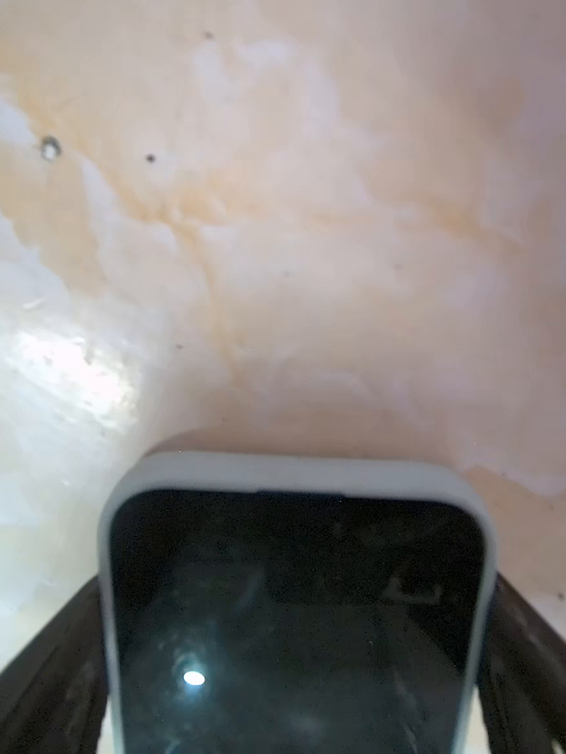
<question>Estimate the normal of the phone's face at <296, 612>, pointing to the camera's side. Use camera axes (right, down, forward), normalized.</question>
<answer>(-0.03, 0.26, -0.97)</answer>
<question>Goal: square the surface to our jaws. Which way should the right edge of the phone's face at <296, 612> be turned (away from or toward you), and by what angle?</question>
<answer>0°</answer>
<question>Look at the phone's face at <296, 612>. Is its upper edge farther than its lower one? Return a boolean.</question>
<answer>false</answer>
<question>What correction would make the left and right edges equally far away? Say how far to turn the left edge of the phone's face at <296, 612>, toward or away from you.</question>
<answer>0°</answer>
